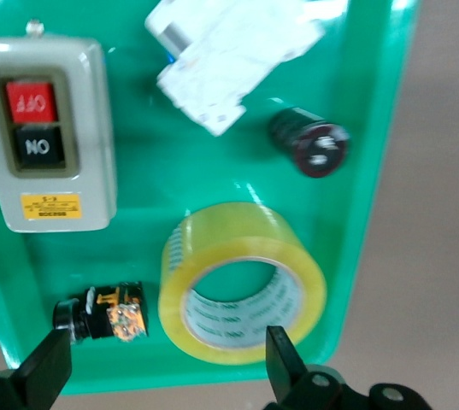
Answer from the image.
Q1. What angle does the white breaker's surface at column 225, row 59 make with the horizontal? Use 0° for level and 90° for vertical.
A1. 2 deg

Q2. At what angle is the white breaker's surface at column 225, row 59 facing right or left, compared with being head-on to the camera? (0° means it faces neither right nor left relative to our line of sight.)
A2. 8 deg right

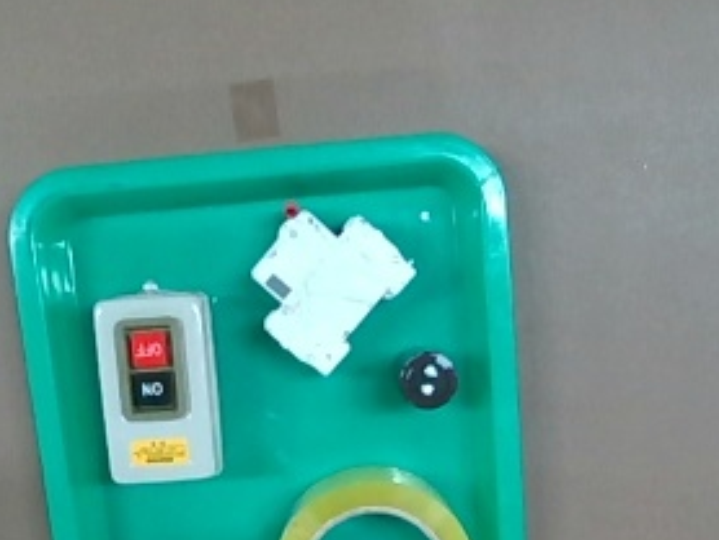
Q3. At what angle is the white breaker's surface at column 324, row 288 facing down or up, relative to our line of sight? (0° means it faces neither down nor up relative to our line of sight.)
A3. 1 deg up

